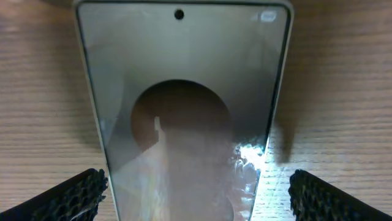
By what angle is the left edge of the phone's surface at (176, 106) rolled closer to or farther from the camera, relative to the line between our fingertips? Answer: 1 degree farther from the camera.
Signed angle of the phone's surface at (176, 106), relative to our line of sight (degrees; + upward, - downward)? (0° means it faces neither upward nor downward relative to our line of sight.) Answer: -24
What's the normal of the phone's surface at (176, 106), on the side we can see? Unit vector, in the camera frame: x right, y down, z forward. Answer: [-0.02, 0.43, -0.90]
